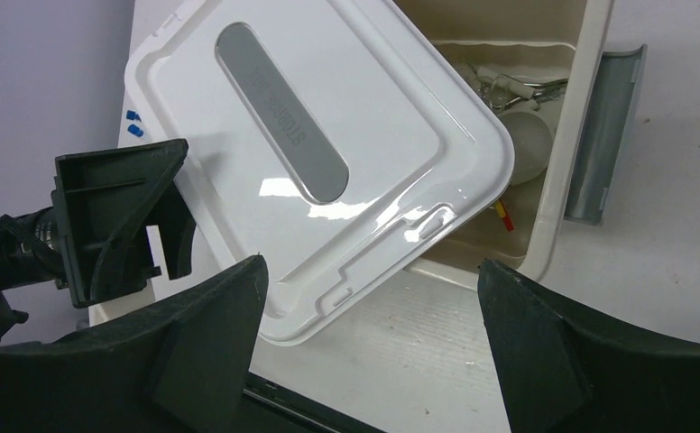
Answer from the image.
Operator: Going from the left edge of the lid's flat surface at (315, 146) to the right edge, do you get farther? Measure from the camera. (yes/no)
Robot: no
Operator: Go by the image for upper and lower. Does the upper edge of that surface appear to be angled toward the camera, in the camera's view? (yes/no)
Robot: no
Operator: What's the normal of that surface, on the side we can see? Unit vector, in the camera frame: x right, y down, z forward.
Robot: x=-0.40, y=-0.08, z=-0.91
